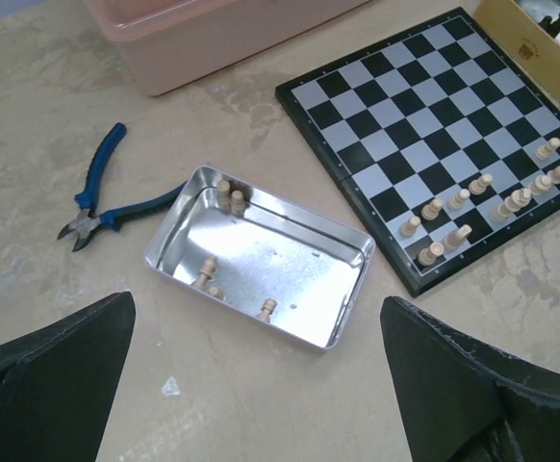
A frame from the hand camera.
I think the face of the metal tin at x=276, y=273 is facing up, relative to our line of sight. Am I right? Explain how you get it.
Normal (right, down, forward): (0.02, -0.34, -0.94)
Result: yes
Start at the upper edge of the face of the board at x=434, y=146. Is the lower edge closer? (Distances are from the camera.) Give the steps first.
Normal (right, down, forward): (0.03, -0.35, -0.93)
Result: yes
